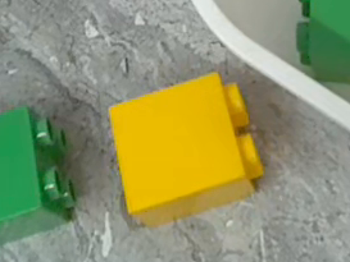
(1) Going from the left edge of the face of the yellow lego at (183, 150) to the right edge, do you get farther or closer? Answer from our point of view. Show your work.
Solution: Normal (right, down, forward): [-0.20, -0.20, -0.96]
Result: closer
